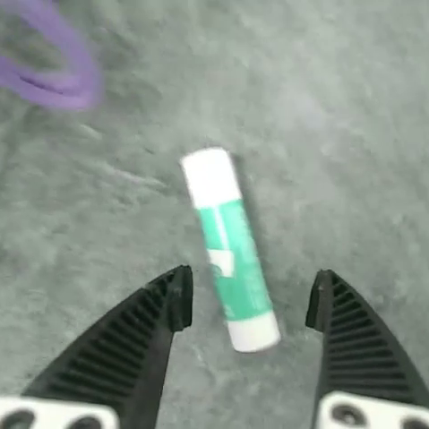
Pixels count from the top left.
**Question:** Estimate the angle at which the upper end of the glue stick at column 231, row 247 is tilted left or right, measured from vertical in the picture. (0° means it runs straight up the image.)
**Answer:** 14° left

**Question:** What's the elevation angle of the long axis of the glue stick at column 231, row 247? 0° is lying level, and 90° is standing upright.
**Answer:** 1°

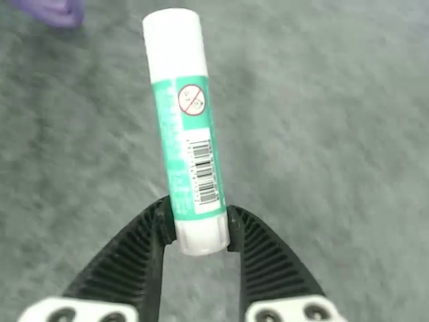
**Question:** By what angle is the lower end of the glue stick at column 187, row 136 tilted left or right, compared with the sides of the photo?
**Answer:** 9° right

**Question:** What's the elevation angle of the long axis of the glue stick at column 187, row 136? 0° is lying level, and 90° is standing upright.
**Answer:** 6°

